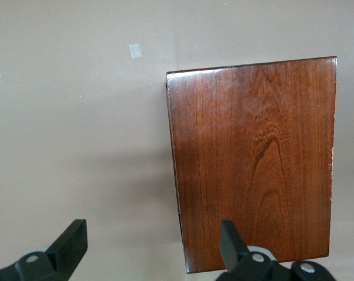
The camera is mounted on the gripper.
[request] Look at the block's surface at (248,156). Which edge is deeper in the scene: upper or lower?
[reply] lower
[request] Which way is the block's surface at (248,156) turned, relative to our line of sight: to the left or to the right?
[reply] right
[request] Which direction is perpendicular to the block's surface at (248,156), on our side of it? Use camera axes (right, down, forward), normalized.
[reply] x=0.08, y=0.18, z=-0.98
